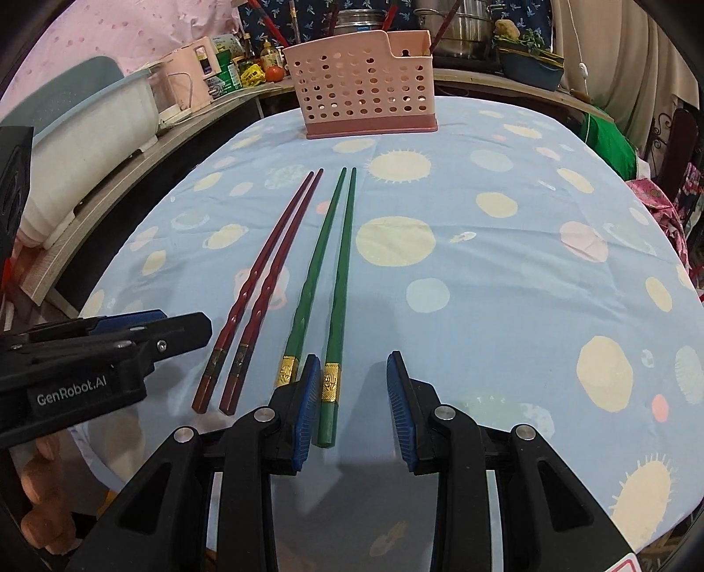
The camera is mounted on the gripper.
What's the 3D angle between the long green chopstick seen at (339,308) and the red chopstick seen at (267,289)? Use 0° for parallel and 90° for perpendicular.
5°.
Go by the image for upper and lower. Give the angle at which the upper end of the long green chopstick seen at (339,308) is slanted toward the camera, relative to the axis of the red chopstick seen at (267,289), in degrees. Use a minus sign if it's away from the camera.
-2
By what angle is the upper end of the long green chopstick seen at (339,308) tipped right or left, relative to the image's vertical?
Right by 6°.
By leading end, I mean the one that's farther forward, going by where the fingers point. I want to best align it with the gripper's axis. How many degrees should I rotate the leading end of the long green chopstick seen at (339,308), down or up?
Turn it down by 37°.
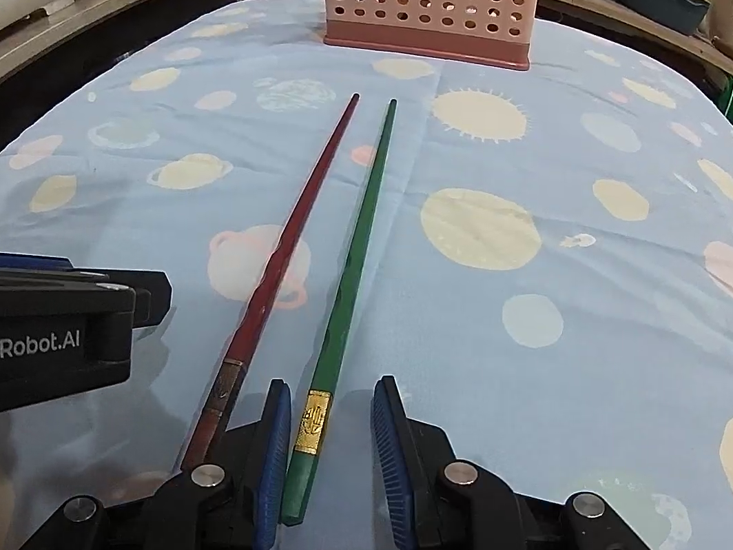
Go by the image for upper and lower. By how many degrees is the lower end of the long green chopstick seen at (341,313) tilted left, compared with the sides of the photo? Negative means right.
14
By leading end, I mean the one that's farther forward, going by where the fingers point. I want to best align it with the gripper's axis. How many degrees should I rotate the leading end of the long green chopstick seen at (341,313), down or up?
Turn it down by 35°.
